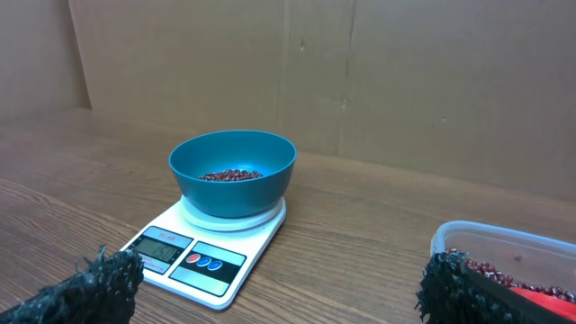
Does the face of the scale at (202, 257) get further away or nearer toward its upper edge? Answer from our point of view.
further away

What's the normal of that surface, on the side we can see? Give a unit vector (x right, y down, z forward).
(-0.01, -0.85, -0.53)

